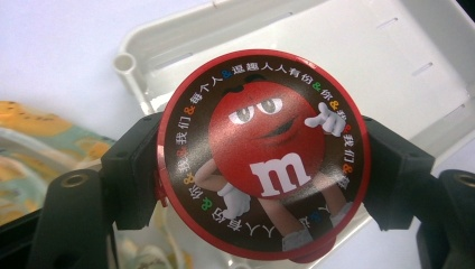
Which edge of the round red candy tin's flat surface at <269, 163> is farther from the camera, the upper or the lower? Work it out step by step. Normal (right, down, forward): (0.05, -0.29, -0.95)
Result: The upper edge
